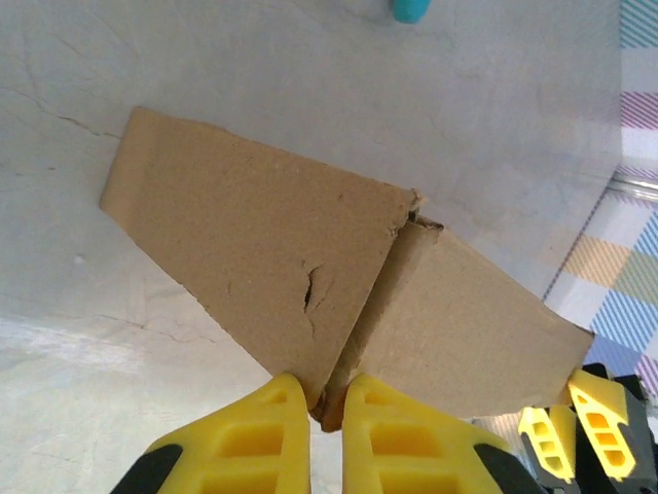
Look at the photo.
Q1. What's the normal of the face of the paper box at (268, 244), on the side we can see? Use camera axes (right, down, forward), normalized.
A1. (-0.64, -0.13, -0.76)

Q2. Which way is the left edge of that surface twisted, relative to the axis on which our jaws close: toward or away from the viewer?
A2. Away from the viewer.

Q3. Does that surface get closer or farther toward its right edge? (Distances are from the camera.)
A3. Closer.

